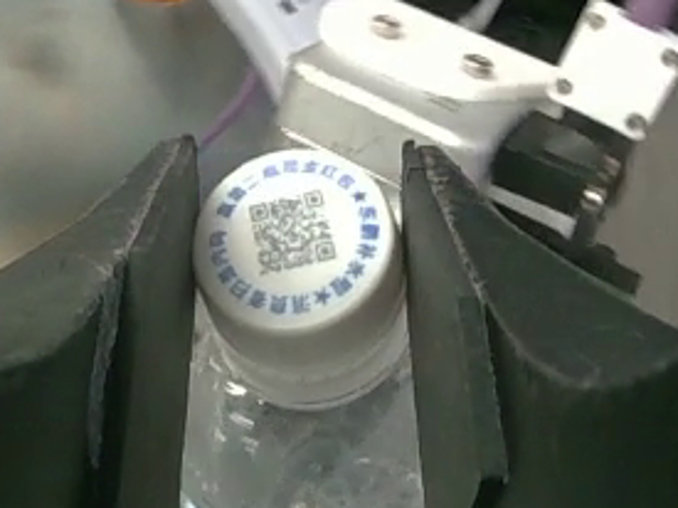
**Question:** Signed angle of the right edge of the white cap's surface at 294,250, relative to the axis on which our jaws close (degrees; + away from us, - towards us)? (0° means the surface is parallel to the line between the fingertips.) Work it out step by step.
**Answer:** Normal (right, down, forward): (-0.03, -0.49, -0.87)
Line between the fingertips: (1.00, 0.01, 0.02)
Result: -3

